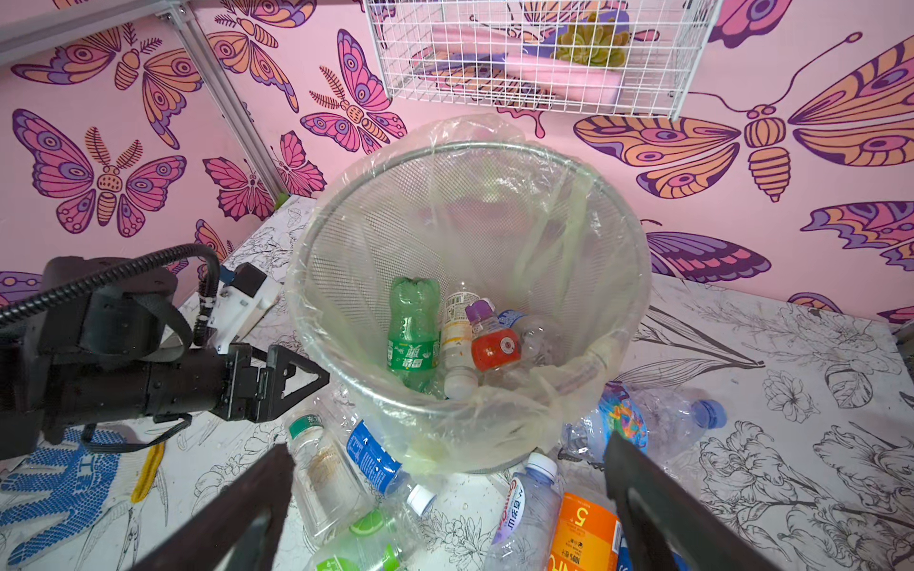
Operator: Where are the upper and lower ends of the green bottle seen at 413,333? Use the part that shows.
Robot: 414,277 and 413,392
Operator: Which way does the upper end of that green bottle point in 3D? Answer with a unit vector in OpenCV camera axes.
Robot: [-0.01, -0.99, 0.11]
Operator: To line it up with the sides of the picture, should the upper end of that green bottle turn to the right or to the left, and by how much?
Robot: 0 deg.
